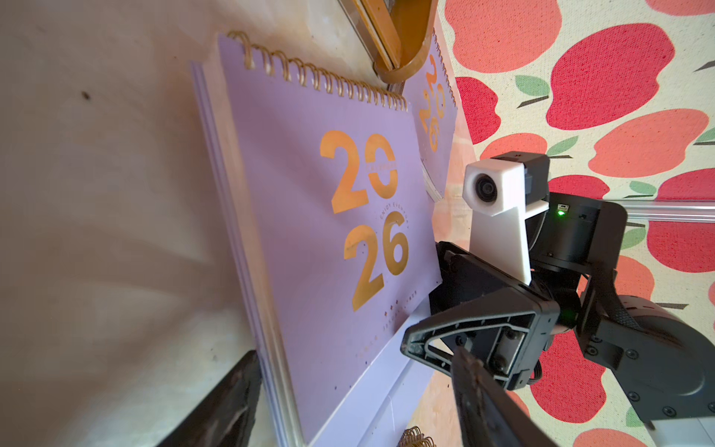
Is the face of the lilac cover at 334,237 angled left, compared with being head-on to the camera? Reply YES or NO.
NO
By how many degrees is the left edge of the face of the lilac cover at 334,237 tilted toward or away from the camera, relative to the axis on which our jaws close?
49° toward.
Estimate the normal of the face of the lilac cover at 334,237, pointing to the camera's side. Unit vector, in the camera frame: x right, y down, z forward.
(0.77, -0.01, -0.64)
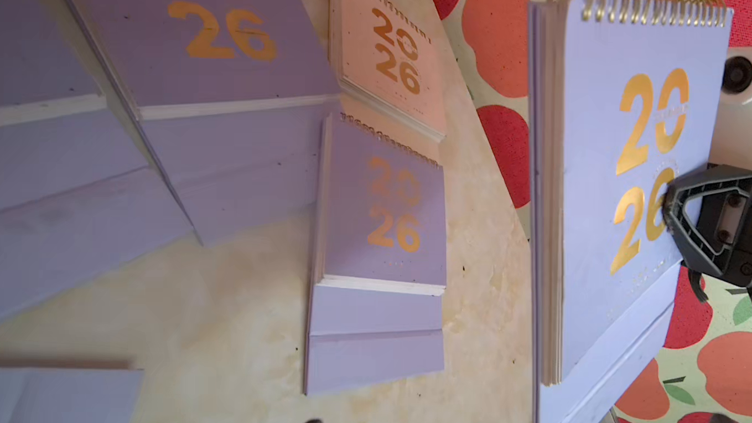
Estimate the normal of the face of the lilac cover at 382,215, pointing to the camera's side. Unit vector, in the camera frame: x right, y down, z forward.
(0.66, -0.23, -0.72)
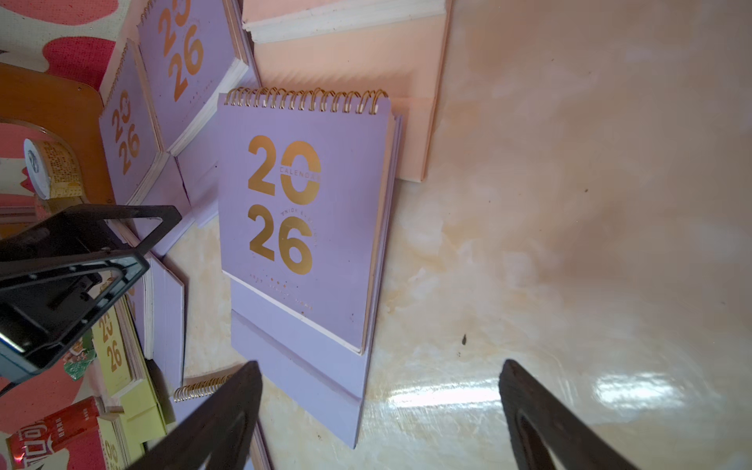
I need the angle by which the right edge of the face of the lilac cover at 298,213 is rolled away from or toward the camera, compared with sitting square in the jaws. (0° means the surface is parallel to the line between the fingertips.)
29° toward.
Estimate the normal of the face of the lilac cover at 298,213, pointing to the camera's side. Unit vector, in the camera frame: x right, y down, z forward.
(-0.50, 0.16, -0.85)
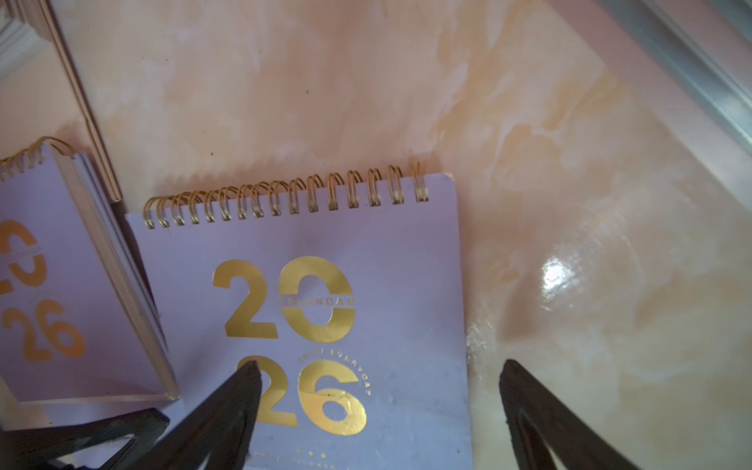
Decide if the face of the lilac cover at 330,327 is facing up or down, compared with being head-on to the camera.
Down.
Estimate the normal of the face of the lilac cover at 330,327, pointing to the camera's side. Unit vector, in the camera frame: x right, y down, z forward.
(-0.24, 0.26, -0.93)
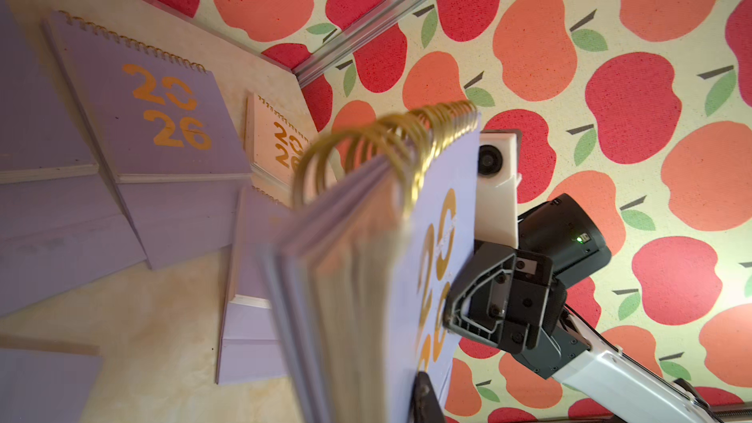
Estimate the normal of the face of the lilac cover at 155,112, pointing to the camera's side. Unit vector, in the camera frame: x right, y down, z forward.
(0.87, -0.35, -0.34)
